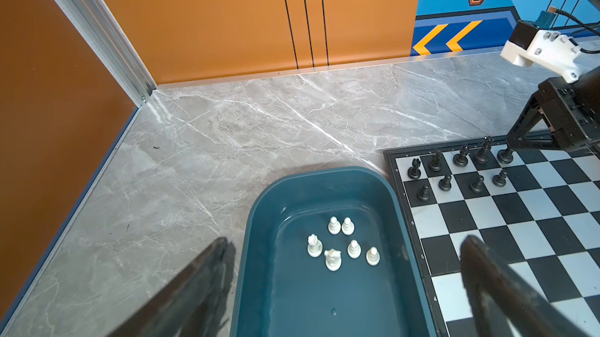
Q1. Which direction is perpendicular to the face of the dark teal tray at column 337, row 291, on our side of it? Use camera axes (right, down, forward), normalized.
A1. [-0.18, -0.54, -0.82]

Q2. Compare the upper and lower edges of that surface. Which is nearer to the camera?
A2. the lower edge

